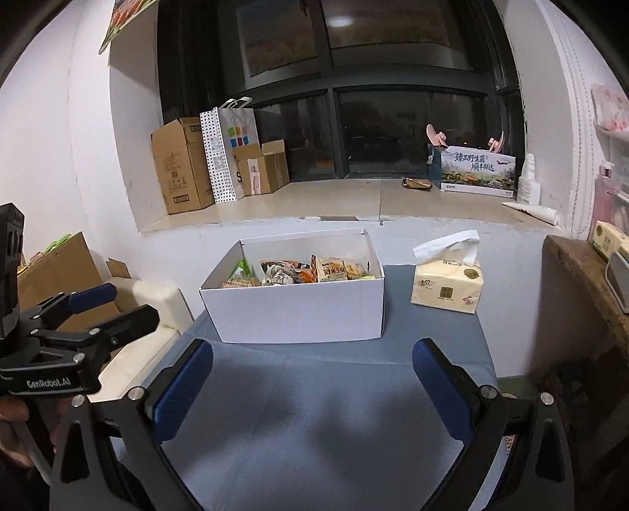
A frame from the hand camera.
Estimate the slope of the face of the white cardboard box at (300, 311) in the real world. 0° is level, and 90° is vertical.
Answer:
90°
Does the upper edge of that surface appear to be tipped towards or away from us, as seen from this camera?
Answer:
towards
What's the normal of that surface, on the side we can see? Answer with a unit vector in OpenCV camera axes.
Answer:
x=-0.05, y=0.46, z=-0.89
